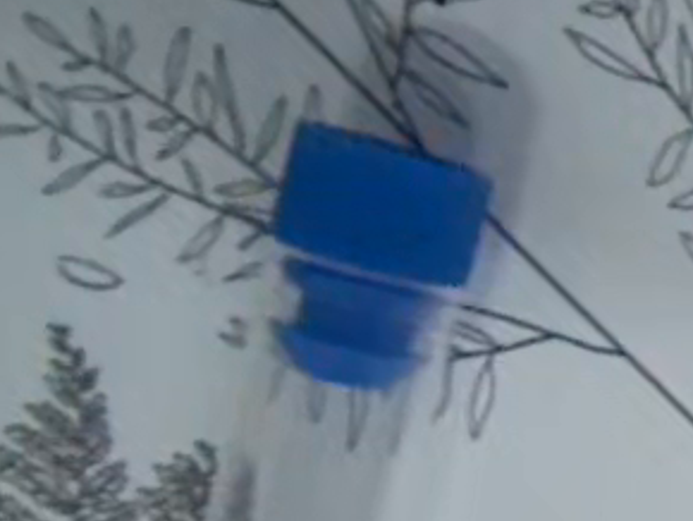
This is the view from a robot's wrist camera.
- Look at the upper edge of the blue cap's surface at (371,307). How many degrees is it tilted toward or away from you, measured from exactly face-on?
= toward by 10°
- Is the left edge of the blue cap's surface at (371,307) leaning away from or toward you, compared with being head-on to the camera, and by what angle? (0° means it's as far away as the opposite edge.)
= away by 13°
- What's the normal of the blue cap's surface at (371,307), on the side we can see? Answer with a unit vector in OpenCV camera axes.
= (-0.23, 0.15, -0.96)
